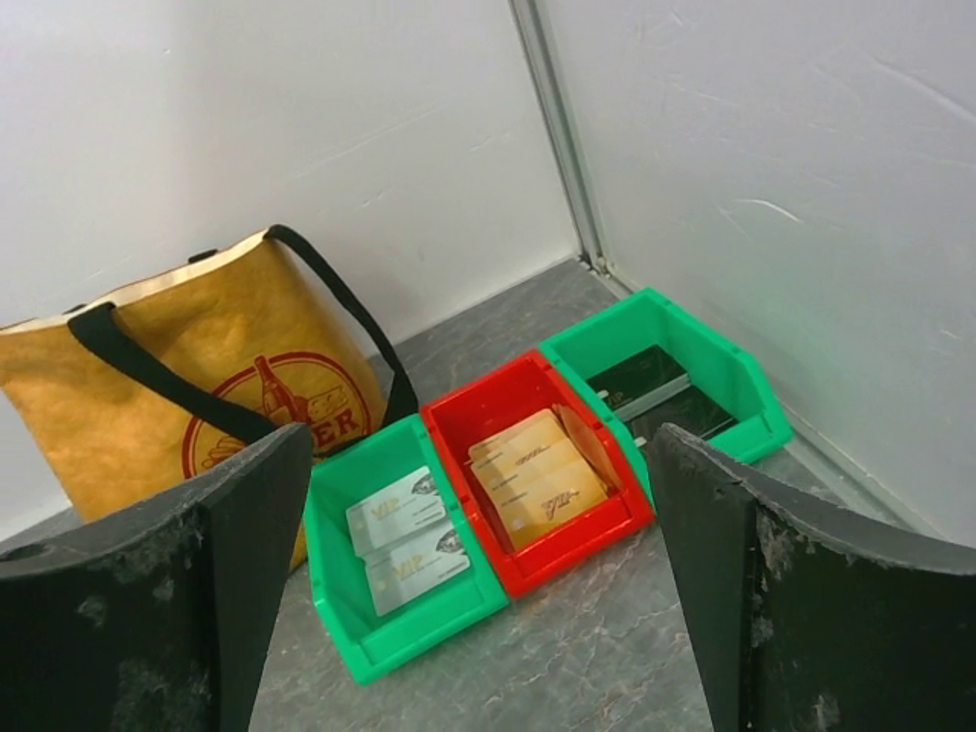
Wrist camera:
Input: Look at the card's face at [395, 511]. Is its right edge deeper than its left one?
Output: No
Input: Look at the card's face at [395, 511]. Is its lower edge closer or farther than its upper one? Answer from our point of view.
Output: Closer
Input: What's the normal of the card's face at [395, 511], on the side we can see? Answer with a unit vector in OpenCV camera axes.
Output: x=-0.29, y=-0.66, z=-0.70
